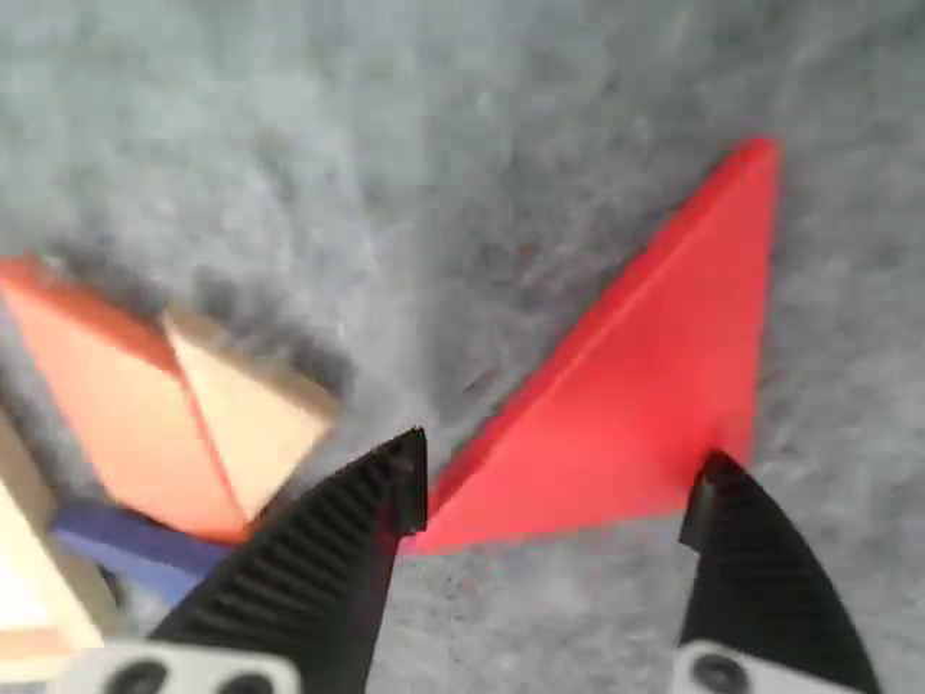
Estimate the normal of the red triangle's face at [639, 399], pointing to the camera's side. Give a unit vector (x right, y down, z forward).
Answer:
x=-0.01, y=0.56, z=-0.83
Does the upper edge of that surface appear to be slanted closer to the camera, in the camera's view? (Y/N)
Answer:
Y
